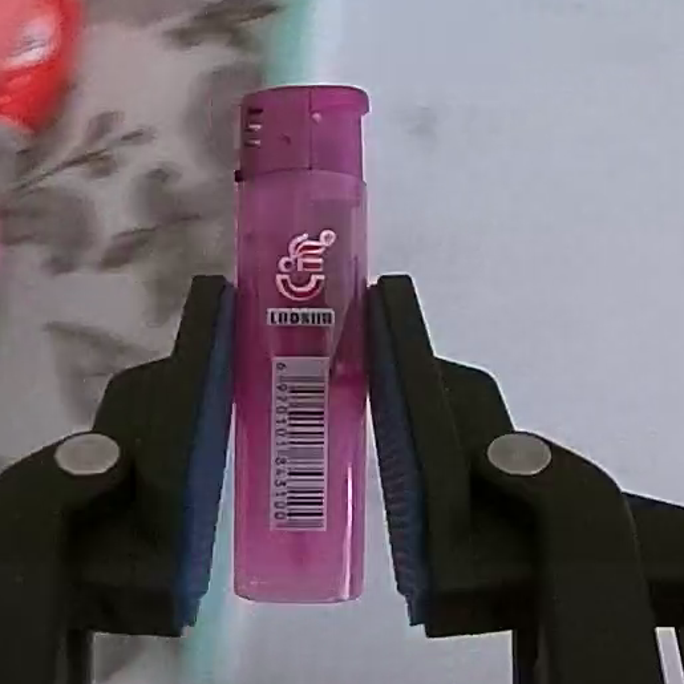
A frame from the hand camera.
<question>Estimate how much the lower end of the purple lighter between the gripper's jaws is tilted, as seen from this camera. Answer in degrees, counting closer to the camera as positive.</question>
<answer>1</answer>
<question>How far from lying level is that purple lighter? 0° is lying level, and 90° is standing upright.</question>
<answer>11°</answer>
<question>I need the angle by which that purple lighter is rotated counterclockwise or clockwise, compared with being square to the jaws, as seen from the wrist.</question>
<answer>0°</answer>
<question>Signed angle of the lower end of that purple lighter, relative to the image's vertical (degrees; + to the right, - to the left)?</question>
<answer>0</answer>
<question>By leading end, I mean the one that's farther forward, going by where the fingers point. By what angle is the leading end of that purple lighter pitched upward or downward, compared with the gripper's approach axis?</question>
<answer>up by 57°</answer>
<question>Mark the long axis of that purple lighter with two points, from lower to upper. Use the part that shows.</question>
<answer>[299, 605] and [298, 84]</answer>
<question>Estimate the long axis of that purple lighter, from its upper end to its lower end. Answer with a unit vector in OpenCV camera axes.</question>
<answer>x=0.01, y=1.00, z=-0.01</answer>
